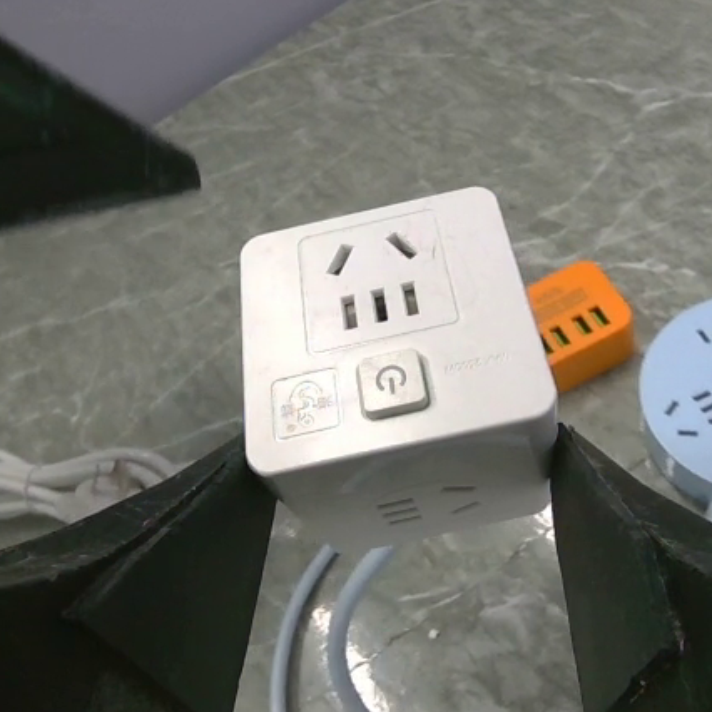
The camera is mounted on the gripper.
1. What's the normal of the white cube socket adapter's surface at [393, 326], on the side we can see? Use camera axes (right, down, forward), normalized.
(-0.23, -0.49, -0.84)
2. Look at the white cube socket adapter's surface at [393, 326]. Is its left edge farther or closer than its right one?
farther
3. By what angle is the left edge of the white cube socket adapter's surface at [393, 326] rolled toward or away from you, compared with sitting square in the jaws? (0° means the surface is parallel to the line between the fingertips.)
away by 7°
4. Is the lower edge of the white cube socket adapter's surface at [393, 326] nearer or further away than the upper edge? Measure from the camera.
nearer
